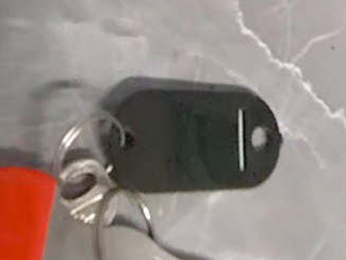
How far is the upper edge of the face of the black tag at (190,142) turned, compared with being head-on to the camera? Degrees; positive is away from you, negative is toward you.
0
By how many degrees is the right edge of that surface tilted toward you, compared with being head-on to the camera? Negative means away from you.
-29
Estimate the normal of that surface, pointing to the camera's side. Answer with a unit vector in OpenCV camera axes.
[0.47, -0.02, -0.88]
